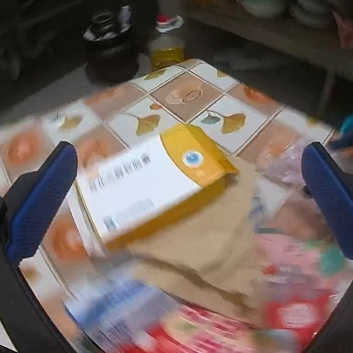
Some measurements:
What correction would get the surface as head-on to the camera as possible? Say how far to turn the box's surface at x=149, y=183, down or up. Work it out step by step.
Normal (right, down, forward): x=-0.13, y=-0.51, z=-0.85
Result: turn it 30° down

